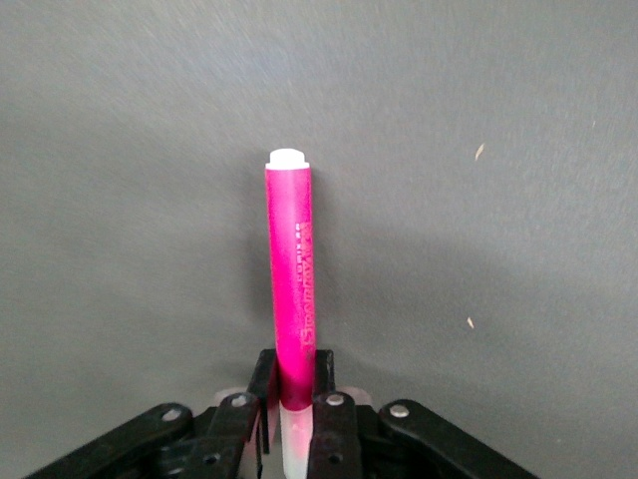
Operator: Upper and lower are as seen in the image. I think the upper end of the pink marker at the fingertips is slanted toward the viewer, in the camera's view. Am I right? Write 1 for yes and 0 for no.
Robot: 1
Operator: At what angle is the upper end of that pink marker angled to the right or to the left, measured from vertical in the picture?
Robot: 1° to the left
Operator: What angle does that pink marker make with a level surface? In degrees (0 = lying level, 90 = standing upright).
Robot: 3°
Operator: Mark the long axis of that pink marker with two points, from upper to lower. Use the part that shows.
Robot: 290,149 and 298,478
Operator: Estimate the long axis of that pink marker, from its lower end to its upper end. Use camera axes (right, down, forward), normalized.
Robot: x=-0.01, y=-0.97, z=-0.25
